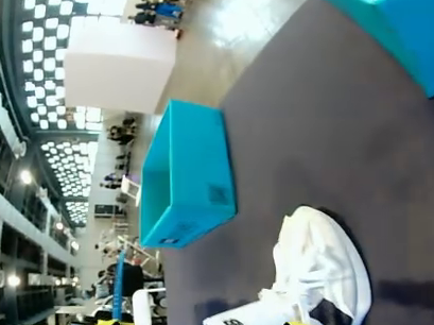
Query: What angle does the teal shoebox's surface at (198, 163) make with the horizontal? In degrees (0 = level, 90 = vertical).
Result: 90 deg
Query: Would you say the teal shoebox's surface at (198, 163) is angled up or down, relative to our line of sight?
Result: Up
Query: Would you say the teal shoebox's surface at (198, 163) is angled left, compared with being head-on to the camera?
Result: No
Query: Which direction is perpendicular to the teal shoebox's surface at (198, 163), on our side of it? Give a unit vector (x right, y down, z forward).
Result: (0.46, -0.51, -0.73)
